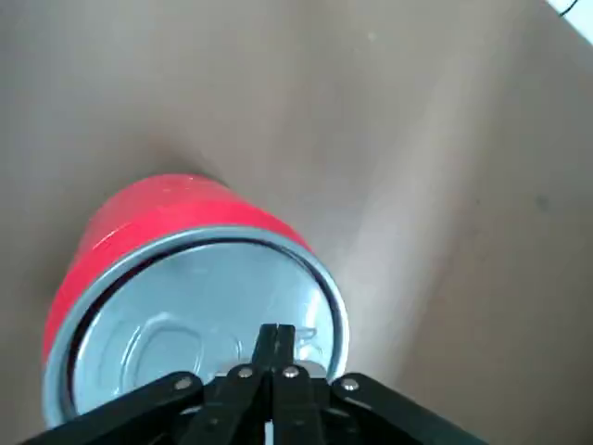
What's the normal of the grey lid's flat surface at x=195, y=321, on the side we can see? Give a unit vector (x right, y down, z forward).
x=0.37, y=0.17, z=-0.92
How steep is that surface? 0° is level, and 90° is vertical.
3°
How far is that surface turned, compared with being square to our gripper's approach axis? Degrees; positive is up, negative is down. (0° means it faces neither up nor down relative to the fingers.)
-4
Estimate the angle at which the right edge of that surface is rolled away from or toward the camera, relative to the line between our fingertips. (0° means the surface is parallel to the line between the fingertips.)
away by 23°
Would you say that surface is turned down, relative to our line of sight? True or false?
true
